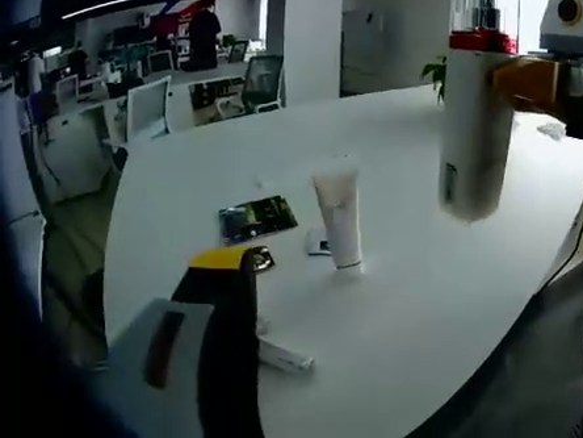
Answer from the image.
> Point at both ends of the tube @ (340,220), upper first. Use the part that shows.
(333,172) and (350,268)
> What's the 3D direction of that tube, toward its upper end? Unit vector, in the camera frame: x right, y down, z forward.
(-0.20, -0.81, -0.56)
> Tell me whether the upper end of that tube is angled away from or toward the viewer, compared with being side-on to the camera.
toward
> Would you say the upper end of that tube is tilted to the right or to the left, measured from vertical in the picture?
left
